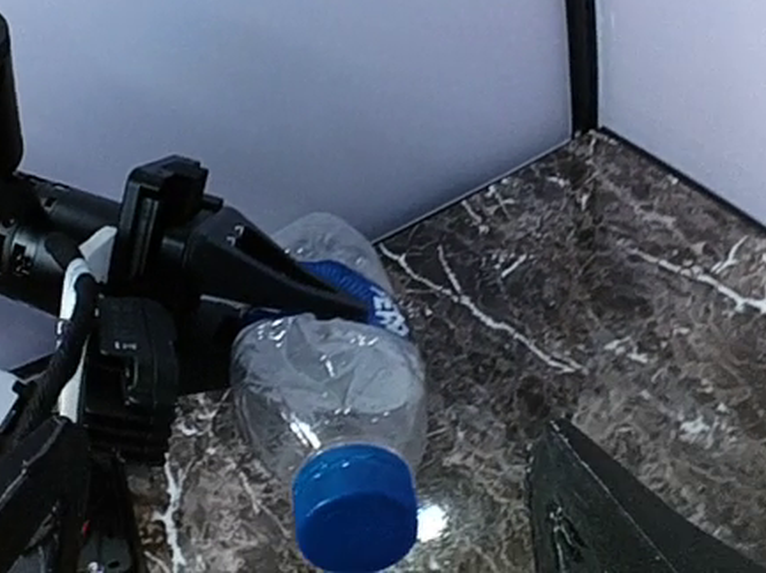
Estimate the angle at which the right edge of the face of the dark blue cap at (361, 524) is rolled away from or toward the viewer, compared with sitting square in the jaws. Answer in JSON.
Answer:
{"direction": "none", "degrees": 0}
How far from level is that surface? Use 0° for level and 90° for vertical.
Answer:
59°
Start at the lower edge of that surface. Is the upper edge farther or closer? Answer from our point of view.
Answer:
Closer
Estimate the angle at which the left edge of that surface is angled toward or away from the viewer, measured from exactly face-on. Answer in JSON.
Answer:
{"direction": "toward", "degrees": 6}
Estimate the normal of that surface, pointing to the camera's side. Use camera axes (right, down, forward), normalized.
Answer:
(0.12, 0.23, -0.97)
